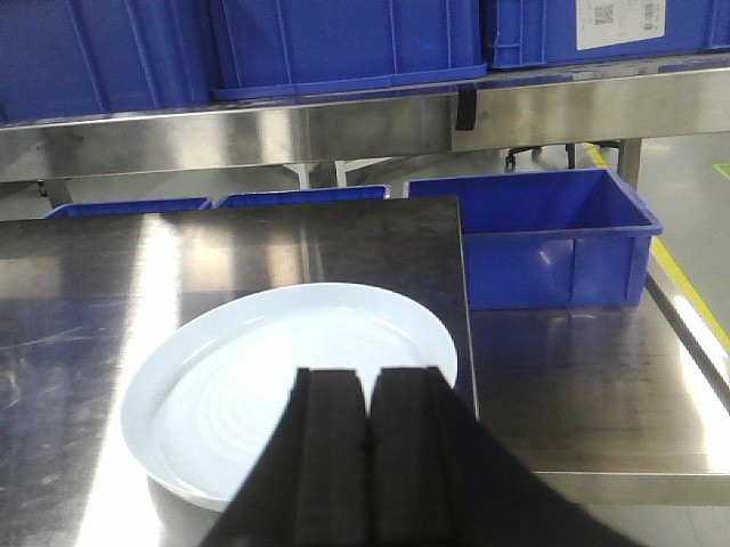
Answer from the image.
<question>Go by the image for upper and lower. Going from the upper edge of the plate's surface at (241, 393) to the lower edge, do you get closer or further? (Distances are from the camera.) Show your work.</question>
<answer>Normal (right, down, forward): (-0.07, -0.88, -0.47)
Result: closer</answer>
